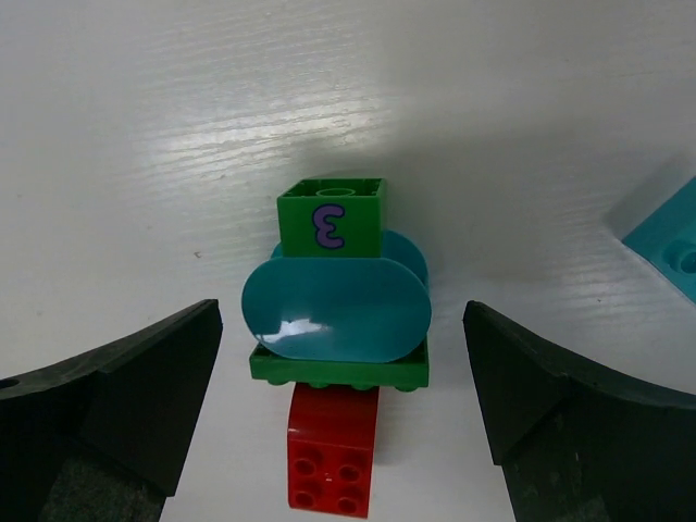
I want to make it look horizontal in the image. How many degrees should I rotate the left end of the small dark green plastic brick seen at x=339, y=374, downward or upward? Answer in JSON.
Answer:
{"turn": "down", "degrees": 3}
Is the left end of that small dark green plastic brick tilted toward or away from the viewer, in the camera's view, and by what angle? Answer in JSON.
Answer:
{"direction": "away", "degrees": 9}
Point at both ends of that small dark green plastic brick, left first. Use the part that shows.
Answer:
x=249, y=369 and x=427, y=378
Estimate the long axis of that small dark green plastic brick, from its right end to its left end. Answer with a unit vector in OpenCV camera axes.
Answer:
x=-0.99, y=-0.02, z=0.14
